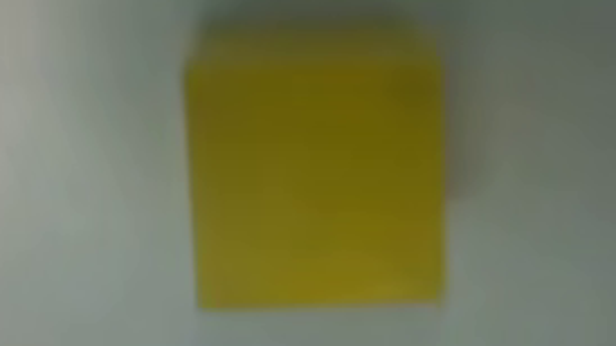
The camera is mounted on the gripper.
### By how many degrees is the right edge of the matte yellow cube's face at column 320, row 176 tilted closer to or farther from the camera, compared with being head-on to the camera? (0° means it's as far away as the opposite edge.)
farther from the camera by 3 deg

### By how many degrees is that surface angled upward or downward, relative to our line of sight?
downward by 11 deg

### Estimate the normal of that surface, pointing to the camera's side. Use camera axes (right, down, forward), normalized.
[0.04, 0.19, -0.98]

